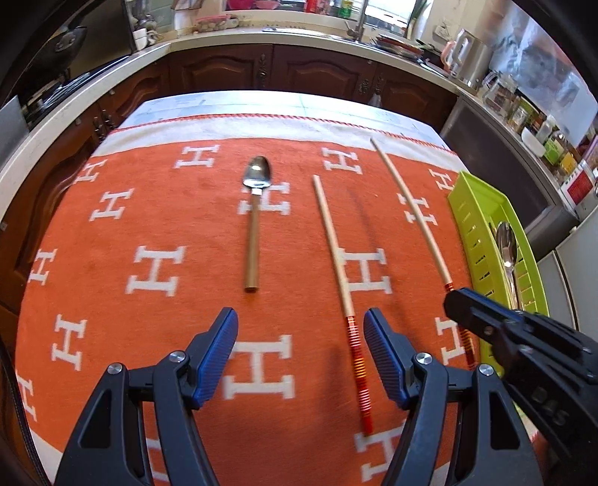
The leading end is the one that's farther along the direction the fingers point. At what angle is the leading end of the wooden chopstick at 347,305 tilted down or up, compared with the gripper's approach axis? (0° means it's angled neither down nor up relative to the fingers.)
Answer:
Up by 45 deg.
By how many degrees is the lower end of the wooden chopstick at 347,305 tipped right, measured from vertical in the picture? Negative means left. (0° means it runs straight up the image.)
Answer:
12
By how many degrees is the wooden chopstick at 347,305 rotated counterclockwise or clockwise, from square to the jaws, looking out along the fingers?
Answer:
Counterclockwise by 10 deg.
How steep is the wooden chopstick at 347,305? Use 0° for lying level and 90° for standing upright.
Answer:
1 deg.
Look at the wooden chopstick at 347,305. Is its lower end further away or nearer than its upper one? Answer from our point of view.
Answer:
Nearer.
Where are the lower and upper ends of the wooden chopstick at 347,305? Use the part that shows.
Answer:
369,435 and 315,174
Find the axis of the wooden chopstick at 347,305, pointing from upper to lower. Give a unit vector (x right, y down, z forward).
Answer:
(0.13, 0.84, -0.53)
